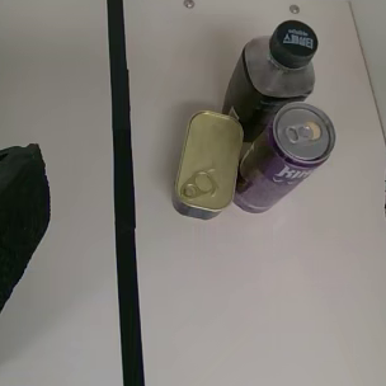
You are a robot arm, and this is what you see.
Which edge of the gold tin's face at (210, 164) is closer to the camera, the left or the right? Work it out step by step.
Normal (right, down, forward): [0.13, -0.26, -0.96]
Result: left
